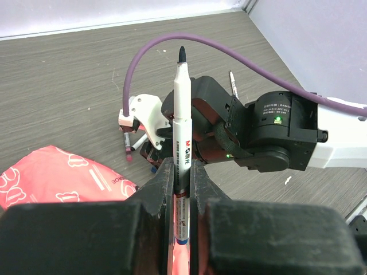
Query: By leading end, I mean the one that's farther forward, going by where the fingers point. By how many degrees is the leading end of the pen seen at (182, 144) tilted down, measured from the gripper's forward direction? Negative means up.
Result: -67
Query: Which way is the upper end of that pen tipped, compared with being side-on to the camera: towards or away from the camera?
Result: towards
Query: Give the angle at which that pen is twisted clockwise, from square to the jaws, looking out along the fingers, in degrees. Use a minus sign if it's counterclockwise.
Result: 0
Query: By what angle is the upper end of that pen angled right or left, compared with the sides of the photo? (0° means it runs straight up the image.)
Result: 0 degrees
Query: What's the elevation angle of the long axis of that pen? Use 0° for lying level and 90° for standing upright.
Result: 49 degrees
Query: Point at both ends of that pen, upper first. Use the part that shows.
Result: (182, 46) and (182, 244)
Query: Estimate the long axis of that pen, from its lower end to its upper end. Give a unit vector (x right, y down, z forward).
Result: [0.00, -0.89, -0.46]
